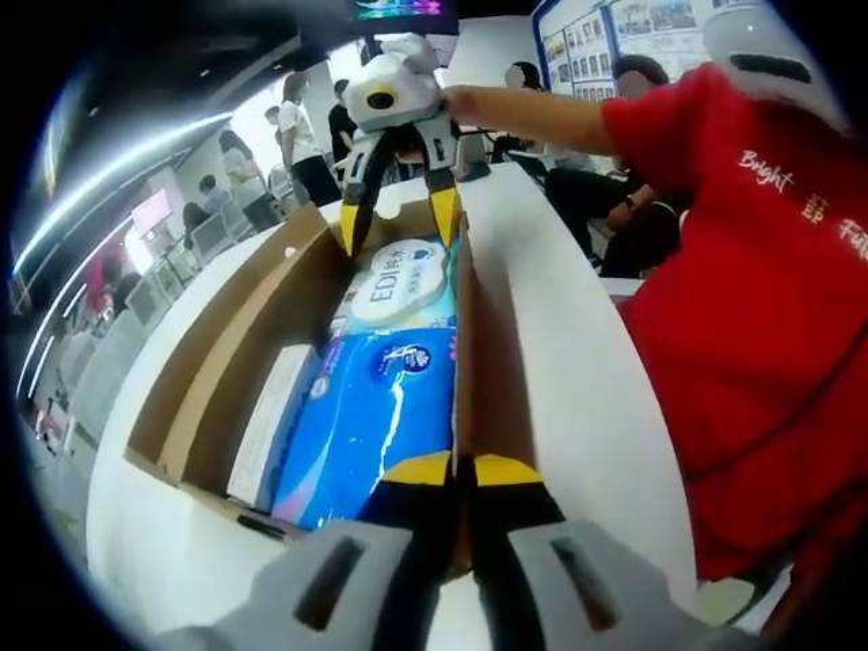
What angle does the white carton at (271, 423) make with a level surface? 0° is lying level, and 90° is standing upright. 0 degrees.
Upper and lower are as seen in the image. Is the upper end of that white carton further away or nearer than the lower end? Further away.
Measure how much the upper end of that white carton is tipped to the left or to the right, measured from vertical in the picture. 20 degrees right.
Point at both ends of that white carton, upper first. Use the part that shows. (305, 343) and (245, 504)
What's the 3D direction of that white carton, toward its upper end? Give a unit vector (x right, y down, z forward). (0.10, -0.70, 0.71)
